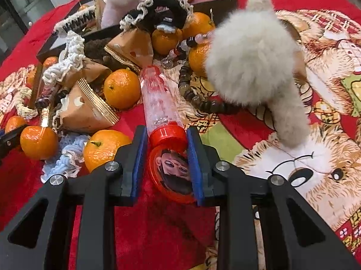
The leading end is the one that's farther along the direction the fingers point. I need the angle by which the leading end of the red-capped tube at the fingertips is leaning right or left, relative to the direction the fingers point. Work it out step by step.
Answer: Ends: upper column 151, row 65; lower column 180, row 205
Axis, lower to upper (right, down, forward): [-0.21, -0.74, 0.64]
Fingers: [-0.07, -0.51, 0.86]
Result: 9° left
